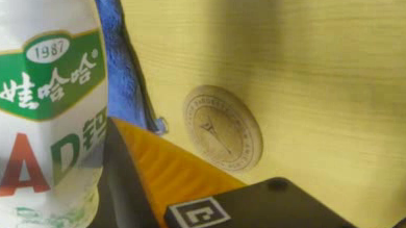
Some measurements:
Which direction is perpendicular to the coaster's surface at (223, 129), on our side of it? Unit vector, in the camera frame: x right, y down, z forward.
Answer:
(-0.71, 0.43, -0.56)
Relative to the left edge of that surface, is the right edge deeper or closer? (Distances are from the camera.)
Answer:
closer
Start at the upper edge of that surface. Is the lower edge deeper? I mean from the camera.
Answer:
yep
